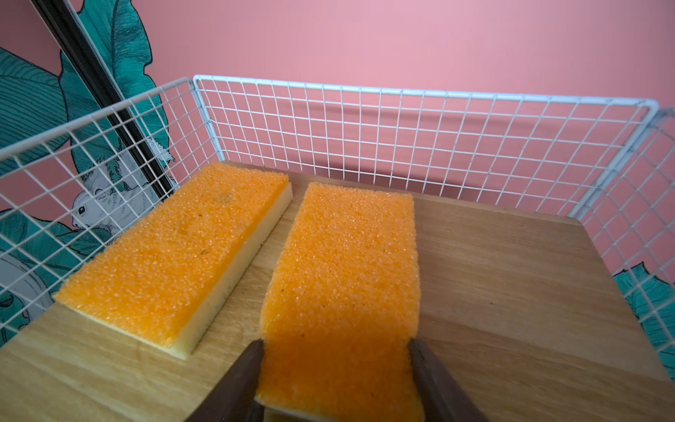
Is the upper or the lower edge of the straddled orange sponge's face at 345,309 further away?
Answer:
Upper.
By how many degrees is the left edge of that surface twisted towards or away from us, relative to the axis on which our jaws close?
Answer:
0 deg.
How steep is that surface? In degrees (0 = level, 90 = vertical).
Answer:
2 deg.
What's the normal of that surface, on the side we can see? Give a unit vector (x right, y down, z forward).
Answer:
x=0.02, y=-0.75, z=-0.66
